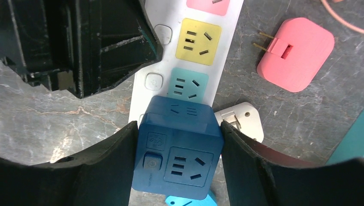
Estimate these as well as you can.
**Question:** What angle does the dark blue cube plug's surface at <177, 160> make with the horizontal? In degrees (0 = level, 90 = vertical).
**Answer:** 6 degrees

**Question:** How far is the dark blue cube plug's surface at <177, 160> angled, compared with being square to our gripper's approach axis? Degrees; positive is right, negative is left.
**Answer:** 2

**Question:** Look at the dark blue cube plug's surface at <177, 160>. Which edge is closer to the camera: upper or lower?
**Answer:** Upper

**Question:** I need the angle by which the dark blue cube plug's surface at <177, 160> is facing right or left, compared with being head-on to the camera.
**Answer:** 1 degree right

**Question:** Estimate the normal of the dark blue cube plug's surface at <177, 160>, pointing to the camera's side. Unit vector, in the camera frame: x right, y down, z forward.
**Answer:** x=0.04, y=0.26, z=-0.96

